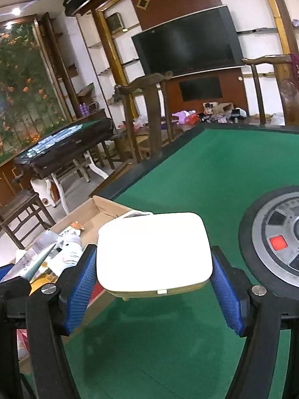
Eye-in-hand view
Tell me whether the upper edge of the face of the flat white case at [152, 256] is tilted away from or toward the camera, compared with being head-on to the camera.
away
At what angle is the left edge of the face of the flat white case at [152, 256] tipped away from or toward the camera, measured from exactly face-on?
away by 4 degrees
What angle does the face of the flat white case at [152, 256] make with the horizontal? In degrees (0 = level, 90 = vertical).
23 degrees
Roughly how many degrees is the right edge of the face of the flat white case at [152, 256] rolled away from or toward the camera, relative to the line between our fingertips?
toward by 5 degrees
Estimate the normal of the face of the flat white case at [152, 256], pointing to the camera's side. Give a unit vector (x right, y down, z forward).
(-0.09, -0.58, -0.81)
